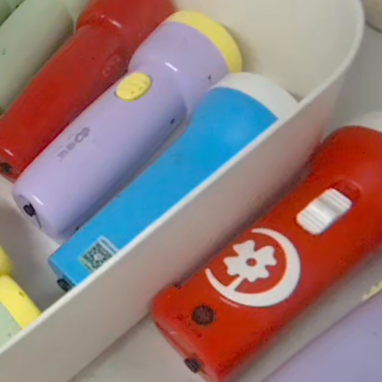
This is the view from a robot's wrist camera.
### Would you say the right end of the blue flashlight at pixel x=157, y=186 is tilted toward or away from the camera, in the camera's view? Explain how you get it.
Ends: right x=274, y=79; left x=56, y=279
Axis, left to right (right, down, forward): [0.70, -0.66, 0.29]
Result: away from the camera

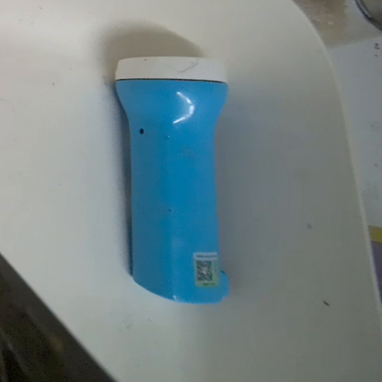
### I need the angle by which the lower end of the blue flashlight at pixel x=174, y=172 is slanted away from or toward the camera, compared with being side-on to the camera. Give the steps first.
Ends: lower x=178, y=301; upper x=169, y=56
Axis, upper to lower (right, down, forward): [-0.06, 0.99, 0.15]
Result: 8° away from the camera

